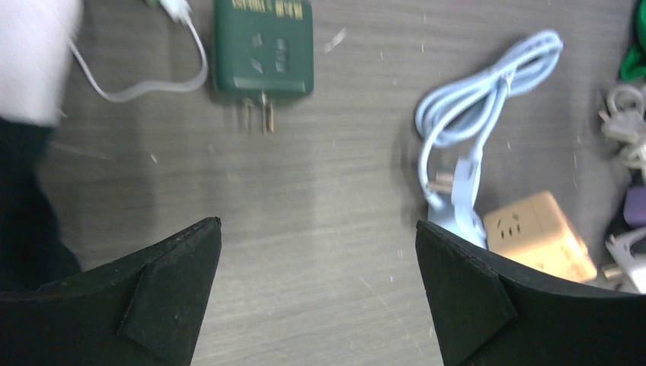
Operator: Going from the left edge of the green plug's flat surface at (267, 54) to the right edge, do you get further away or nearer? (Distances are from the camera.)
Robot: further away
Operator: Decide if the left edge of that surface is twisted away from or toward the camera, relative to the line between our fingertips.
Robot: toward
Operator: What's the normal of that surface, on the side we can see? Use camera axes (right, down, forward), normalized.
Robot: (0.39, 0.11, -0.92)
